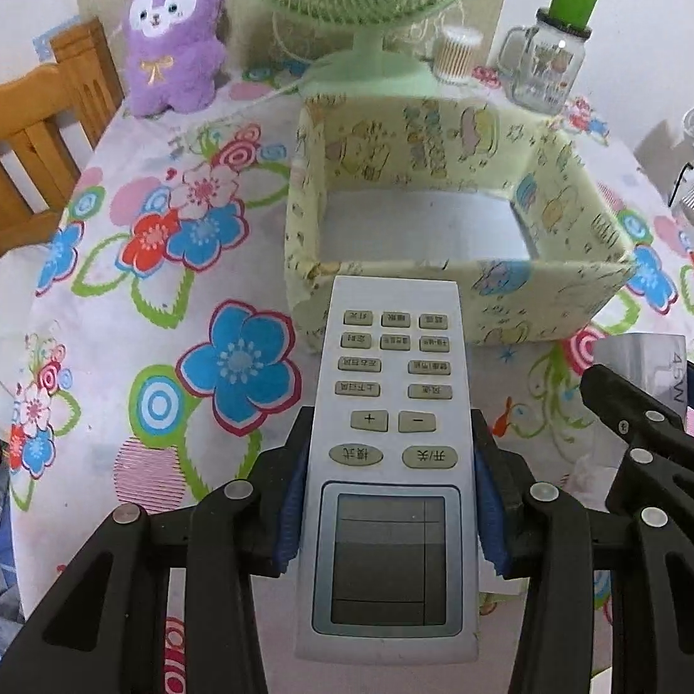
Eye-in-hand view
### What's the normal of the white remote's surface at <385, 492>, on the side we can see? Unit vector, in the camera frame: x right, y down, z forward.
[-0.04, -0.56, -0.83]

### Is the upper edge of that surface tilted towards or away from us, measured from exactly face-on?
away

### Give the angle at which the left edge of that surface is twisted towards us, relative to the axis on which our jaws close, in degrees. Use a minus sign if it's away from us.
2

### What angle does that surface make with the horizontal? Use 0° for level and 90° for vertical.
11°

